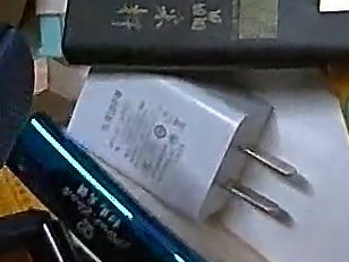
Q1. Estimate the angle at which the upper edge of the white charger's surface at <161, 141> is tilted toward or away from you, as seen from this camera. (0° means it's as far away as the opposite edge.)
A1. 14 degrees toward

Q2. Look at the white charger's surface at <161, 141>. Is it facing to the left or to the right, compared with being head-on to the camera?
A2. Left

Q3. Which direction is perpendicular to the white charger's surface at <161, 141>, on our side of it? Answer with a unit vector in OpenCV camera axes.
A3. (-0.48, 0.19, -0.86)

